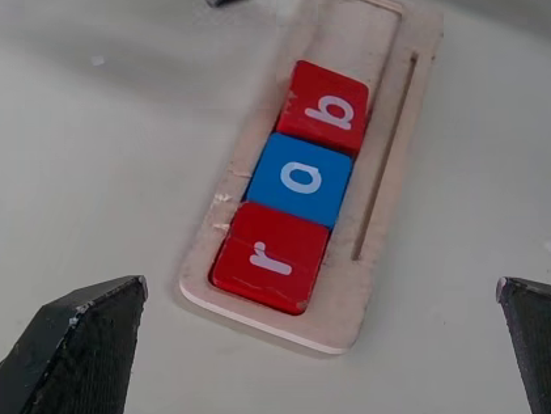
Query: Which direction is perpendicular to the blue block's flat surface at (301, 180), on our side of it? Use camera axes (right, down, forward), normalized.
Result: [0.13, -0.53, -0.84]
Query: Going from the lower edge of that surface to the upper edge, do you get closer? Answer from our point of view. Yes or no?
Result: no
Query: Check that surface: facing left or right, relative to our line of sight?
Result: right
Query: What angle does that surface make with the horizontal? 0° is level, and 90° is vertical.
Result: 1°
